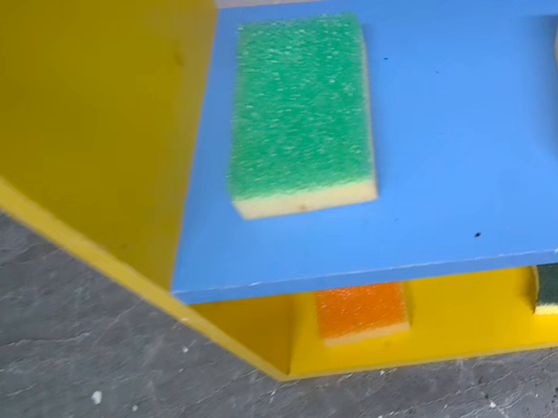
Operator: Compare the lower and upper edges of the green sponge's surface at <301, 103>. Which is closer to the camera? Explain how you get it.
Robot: Normal (right, down, forward): x=-0.38, y=-0.59, z=-0.71
Result: Lower
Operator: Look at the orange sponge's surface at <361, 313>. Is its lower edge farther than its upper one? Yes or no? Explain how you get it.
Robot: Normal (right, down, forward): x=-0.37, y=-0.50, z=-0.79
Result: No
